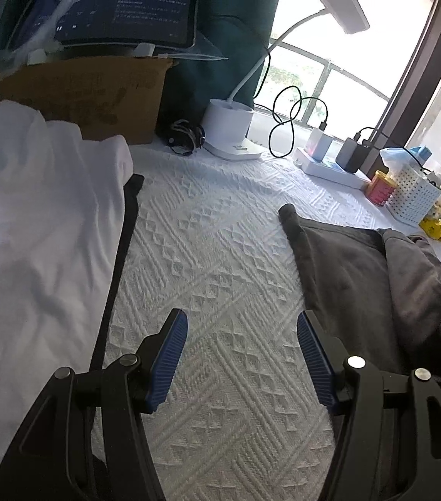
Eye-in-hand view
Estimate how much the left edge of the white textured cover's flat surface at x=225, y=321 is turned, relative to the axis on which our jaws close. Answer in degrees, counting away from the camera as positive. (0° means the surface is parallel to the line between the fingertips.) -18
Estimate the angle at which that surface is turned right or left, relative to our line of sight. 17 deg right
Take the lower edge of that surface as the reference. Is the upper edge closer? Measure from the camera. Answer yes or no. no
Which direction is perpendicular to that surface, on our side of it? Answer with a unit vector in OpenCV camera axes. x=0.26, y=-0.65, z=-0.71
